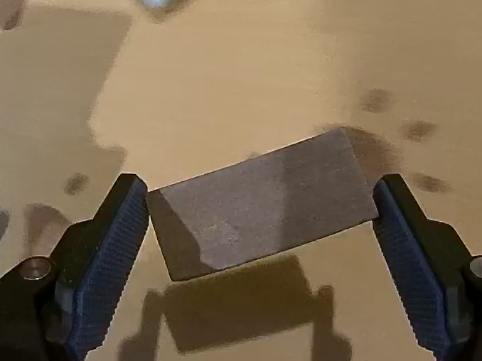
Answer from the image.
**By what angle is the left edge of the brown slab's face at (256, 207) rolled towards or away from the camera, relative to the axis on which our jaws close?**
4 deg away

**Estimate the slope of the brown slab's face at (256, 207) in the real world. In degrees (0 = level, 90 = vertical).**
3 deg

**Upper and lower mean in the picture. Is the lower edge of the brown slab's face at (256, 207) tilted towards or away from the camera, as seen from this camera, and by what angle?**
8 deg towards

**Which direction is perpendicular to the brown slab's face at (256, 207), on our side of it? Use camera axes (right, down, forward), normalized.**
x=-0.12, y=-0.20, z=-0.97

